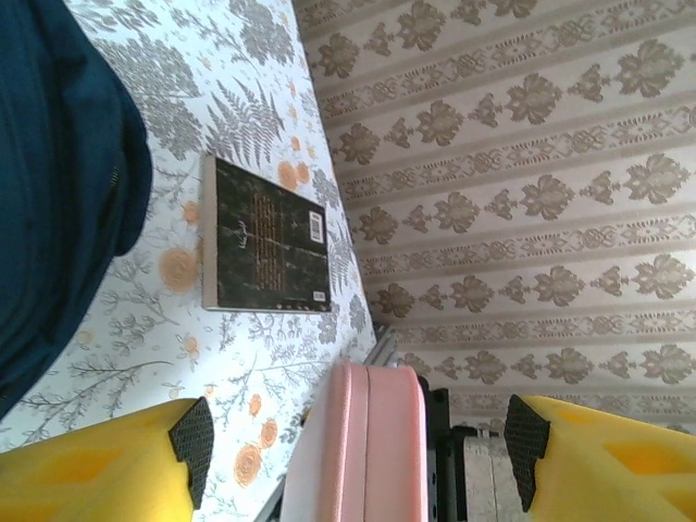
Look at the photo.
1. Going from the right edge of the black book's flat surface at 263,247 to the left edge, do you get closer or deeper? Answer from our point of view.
closer
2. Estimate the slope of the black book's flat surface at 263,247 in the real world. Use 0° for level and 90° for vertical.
1°
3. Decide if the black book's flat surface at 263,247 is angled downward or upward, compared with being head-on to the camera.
up
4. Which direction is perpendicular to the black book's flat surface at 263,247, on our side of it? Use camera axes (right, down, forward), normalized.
(0.89, -0.14, -0.44)
